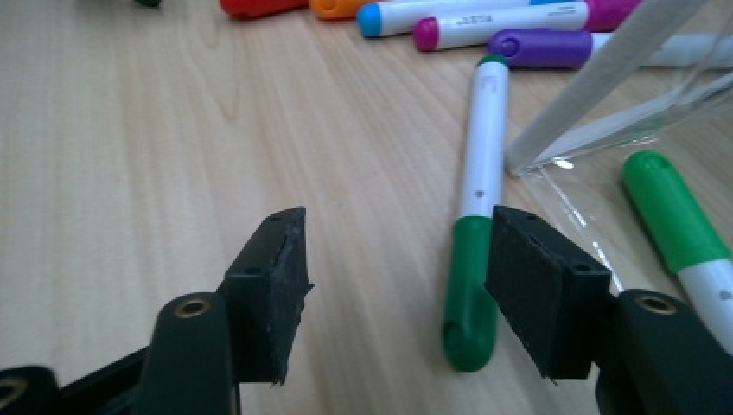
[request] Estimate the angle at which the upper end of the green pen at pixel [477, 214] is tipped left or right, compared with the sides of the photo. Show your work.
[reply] Ends: upper [493, 56]; lower [460, 370]
Result: Right by 6°
